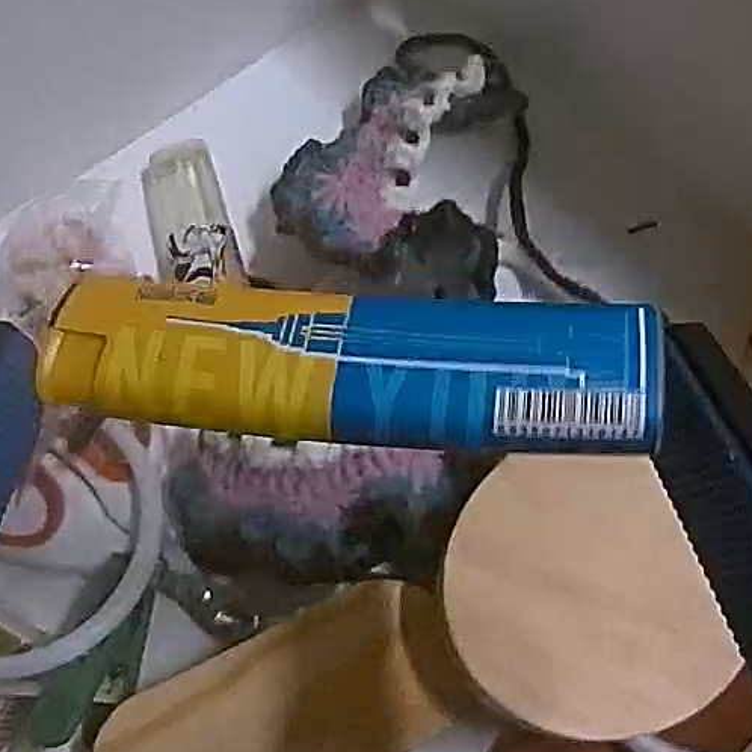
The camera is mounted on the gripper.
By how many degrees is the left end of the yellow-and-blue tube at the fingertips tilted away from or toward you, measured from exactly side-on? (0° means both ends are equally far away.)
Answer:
Away by 14 degrees
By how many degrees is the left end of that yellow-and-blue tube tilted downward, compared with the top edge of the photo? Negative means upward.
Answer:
-6
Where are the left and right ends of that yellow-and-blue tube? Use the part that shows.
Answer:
(41, 329) and (662, 389)
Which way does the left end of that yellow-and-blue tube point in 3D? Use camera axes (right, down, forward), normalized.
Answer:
(-0.98, -0.09, 0.18)
